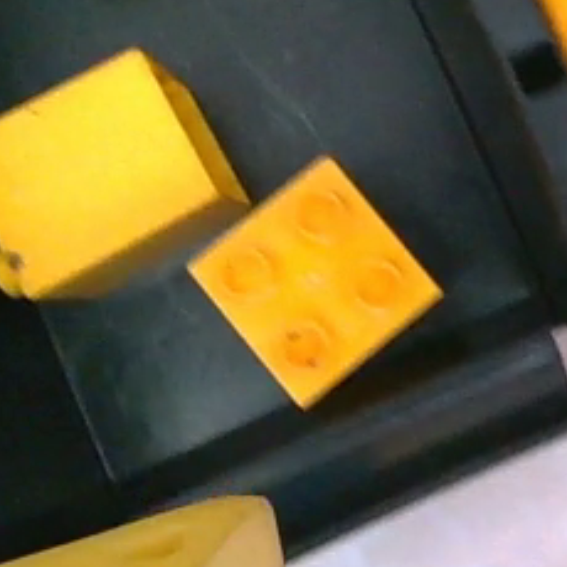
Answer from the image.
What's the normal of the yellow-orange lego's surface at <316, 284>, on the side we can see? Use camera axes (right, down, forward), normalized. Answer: [-0.14, -0.08, -0.99]
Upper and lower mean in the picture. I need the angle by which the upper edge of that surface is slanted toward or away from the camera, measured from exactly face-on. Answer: 4° away.
